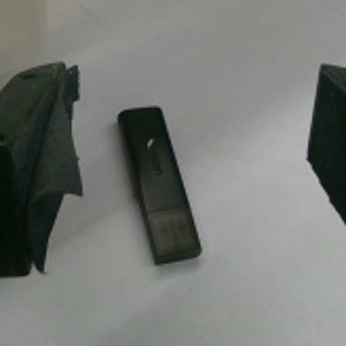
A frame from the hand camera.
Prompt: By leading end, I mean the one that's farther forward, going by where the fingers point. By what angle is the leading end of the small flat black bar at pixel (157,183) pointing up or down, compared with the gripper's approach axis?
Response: 38 deg up

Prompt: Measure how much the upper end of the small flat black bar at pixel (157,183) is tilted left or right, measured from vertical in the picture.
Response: 15 deg left

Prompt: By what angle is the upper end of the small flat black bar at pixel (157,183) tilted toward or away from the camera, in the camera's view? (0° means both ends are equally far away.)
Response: 28 deg away from the camera

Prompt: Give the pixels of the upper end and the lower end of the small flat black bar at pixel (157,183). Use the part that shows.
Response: (136,107) and (179,262)

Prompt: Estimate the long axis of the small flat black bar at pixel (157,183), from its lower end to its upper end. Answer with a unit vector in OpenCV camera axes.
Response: x=-0.25, y=-0.85, z=0.46

